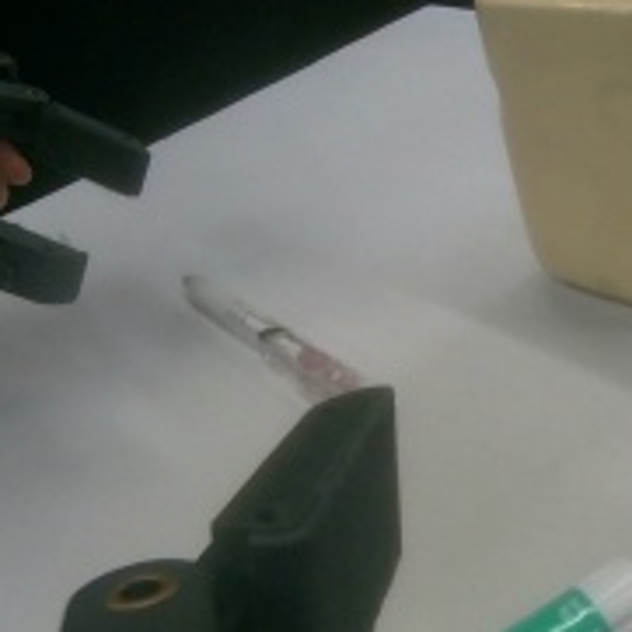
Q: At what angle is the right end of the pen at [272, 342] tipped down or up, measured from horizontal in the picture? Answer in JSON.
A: {"direction": "down", "degrees": 34}
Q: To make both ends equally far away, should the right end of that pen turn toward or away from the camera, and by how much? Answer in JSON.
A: {"turn": "away", "degrees": 57}
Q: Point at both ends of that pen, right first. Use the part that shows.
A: [356, 399] and [181, 280]
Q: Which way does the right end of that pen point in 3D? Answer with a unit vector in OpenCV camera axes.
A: x=0.50, y=0.31, z=-0.81
